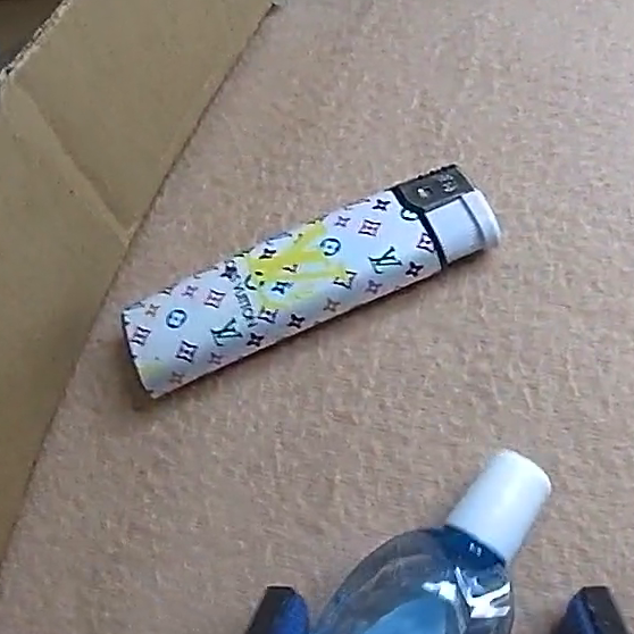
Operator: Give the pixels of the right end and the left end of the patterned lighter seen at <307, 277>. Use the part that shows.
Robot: <490, 201> and <128, 363>
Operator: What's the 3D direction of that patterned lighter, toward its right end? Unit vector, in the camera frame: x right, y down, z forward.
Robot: [0.91, -0.41, -0.02]
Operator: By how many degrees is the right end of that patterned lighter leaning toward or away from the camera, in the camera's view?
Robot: 0°
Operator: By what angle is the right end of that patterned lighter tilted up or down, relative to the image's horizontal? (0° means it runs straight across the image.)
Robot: 24° up
